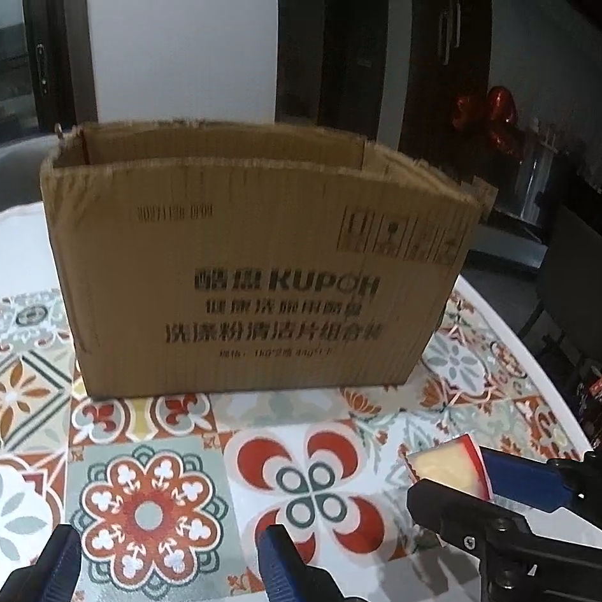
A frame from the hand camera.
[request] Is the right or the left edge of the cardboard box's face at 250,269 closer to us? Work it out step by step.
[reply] Normal (right, down, forward): x=0.29, y=0.58, z=-0.76
Result: left
